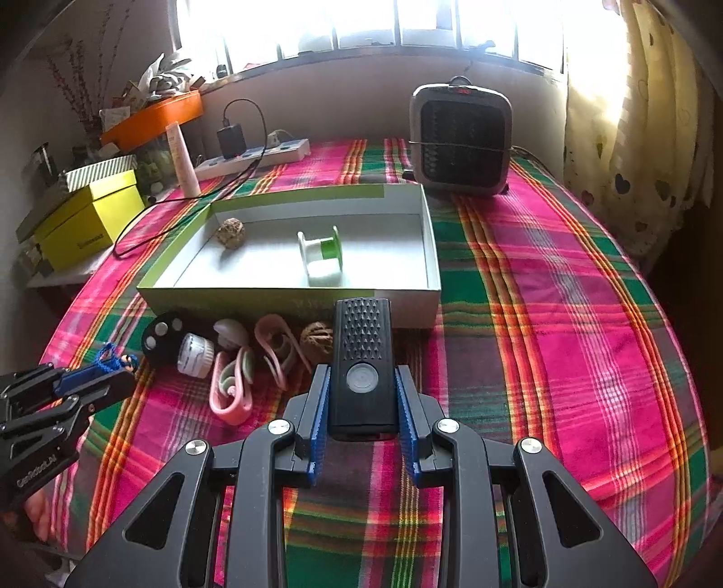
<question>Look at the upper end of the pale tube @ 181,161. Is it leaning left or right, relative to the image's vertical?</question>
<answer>left</answer>
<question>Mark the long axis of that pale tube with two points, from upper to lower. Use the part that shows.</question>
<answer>171,122 and 193,199</answer>
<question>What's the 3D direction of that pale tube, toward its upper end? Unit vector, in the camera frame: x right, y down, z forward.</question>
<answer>(-0.07, -0.74, -0.67)</answer>
